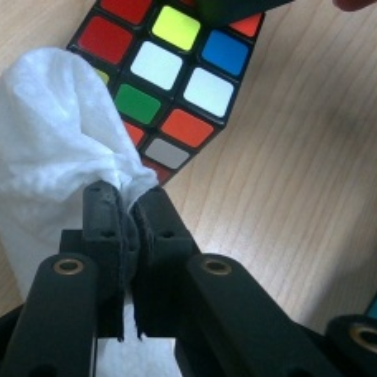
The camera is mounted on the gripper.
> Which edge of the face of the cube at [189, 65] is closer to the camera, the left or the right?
left
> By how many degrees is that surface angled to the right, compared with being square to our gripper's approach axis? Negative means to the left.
4
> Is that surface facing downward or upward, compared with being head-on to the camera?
up
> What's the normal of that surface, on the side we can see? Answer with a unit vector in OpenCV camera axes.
x=0.33, y=-0.18, z=-0.93
